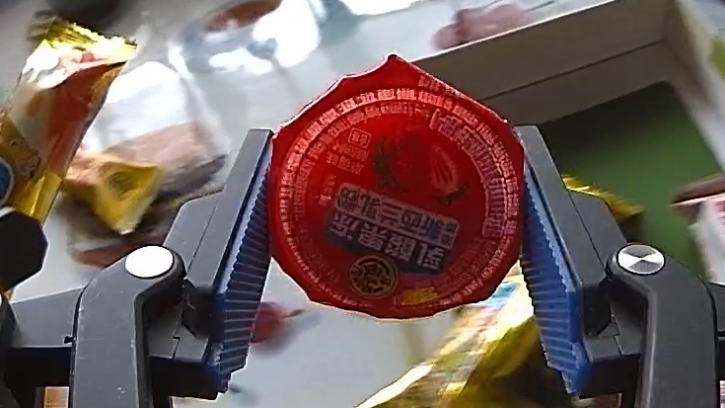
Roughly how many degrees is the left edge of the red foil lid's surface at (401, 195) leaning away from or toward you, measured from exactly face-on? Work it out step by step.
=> Normal (right, down, forward): x=-0.09, y=0.12, z=-0.99
Result: Away by 1 deg
